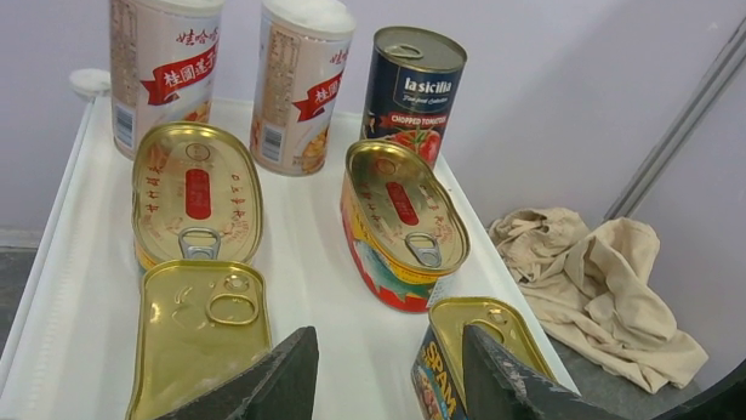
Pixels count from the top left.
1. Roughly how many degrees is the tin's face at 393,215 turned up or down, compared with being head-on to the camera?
53 deg up.
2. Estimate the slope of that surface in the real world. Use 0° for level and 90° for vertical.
4 deg.
